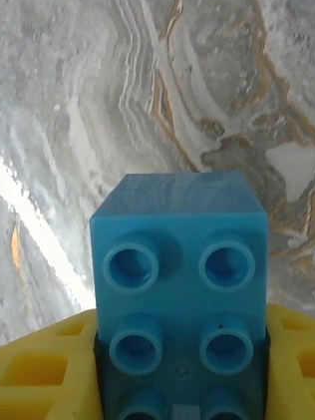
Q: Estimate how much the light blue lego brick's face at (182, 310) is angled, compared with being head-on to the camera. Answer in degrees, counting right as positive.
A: 0
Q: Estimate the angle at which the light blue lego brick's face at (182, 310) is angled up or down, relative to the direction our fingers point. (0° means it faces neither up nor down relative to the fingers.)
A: Up by 17 deg
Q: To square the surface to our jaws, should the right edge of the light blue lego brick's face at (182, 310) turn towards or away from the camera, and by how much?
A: Turn it away from the camera by 1 deg
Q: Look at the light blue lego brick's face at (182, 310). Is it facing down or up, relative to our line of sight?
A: Down
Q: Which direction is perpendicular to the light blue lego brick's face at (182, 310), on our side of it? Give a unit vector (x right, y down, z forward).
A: [-0.06, 0.21, -0.98]
